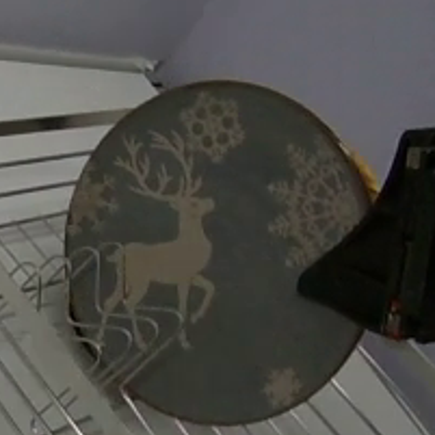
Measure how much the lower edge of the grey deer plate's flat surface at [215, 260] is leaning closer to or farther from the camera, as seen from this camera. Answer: Closer by 1°.
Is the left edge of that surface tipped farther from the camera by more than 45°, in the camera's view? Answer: No.
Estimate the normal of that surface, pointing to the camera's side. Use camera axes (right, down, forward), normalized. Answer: x=-0.38, y=-0.05, z=-0.92
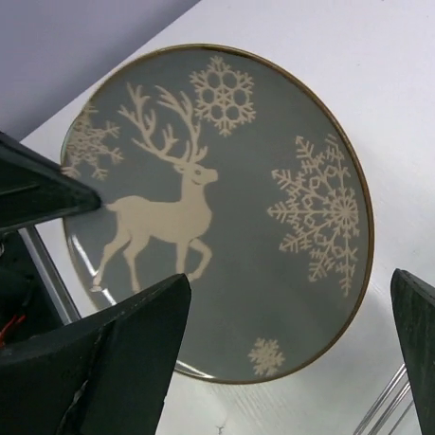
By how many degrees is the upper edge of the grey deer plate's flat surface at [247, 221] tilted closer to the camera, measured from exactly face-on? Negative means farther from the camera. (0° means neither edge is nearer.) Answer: 8
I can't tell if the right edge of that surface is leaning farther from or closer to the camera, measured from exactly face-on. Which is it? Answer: Closer.
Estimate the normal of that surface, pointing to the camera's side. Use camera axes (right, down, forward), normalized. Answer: x=-0.68, y=0.10, z=-0.73
